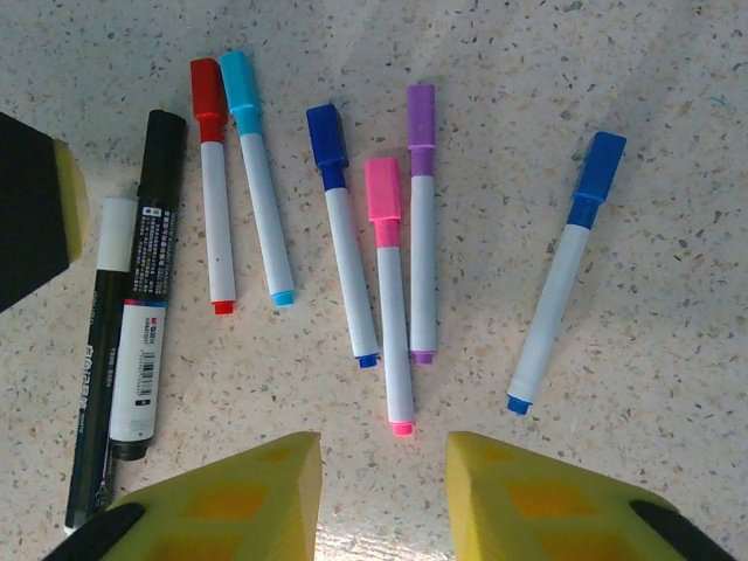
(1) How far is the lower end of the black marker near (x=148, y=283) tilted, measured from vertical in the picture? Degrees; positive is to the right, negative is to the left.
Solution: -7
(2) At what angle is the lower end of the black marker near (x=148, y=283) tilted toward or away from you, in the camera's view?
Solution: 0 degrees
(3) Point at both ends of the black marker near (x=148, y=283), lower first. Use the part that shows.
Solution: (x=128, y=460) and (x=169, y=112)
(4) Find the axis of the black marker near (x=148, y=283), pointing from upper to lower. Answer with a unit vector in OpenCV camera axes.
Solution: (-0.10, 0.99, -0.06)
